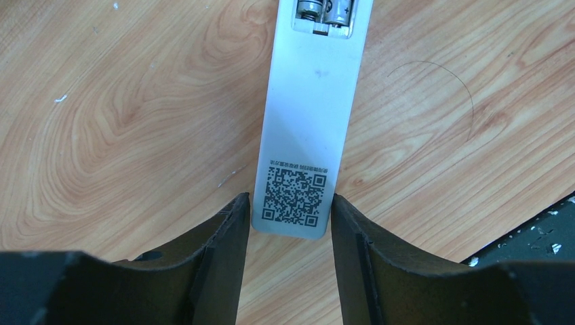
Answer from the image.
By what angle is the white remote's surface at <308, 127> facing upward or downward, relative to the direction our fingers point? Upward by 34 degrees
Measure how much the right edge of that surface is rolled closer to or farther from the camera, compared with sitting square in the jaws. Closer to the camera by 1 degree
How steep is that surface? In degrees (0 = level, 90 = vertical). 2 degrees
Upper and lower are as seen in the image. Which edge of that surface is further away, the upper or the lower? The lower edge
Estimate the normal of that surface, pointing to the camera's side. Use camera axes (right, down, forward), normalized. x=-0.03, y=0.28, z=-0.96
